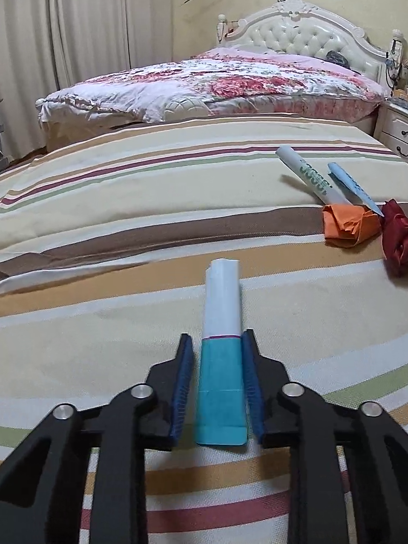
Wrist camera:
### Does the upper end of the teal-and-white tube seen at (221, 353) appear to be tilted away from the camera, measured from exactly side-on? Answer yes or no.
yes

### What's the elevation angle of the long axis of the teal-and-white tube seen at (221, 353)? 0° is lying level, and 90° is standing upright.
2 degrees

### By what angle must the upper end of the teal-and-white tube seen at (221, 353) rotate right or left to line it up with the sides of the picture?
turn it left by 1 degree

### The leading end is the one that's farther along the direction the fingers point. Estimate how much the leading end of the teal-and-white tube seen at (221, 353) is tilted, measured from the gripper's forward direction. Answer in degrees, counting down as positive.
-38

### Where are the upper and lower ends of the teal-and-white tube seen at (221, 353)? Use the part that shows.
(223, 259) and (219, 446)

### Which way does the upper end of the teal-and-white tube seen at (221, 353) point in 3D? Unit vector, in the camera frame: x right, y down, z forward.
[0.05, -0.79, 0.61]

